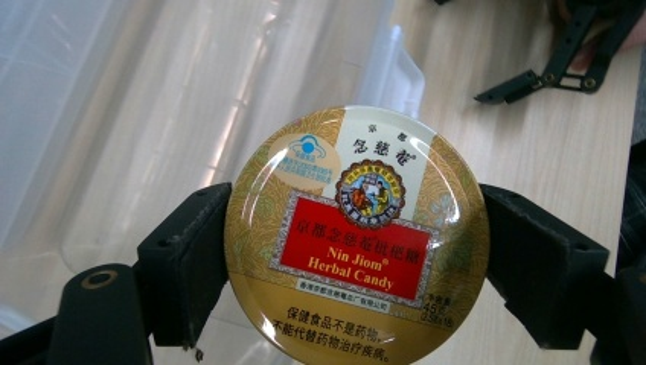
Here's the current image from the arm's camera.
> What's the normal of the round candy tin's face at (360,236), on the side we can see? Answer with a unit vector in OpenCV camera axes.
x=0.02, y=-0.03, z=-1.00
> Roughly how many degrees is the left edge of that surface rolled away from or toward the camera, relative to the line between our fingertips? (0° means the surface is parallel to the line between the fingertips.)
toward by 1°
